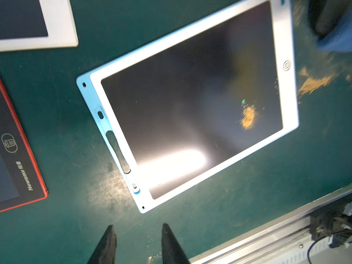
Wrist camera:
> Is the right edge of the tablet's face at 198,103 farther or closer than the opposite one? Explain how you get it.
Normal (right, down, forward): [0.42, 0.21, -0.89]
Result: farther
